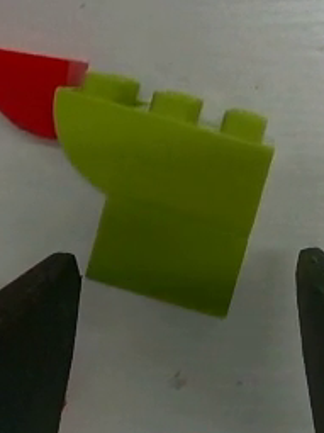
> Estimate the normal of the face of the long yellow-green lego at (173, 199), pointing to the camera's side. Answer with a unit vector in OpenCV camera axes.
x=-0.15, y=0.20, z=-0.97
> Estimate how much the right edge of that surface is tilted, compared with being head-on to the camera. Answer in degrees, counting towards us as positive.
8
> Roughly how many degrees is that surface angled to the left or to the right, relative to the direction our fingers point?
to the left by 6°
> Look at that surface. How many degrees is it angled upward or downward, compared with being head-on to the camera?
downward by 10°
